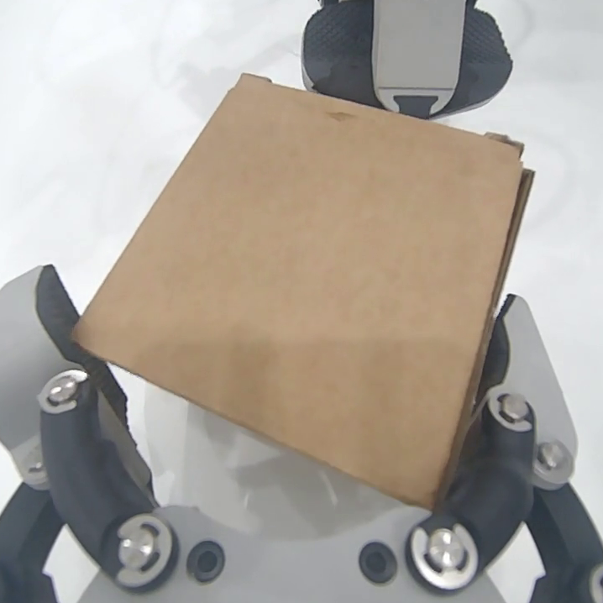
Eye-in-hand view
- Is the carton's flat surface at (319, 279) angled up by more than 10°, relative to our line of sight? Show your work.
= Normal (right, down, forward): x=0.01, y=-0.30, z=-0.95
Result: yes
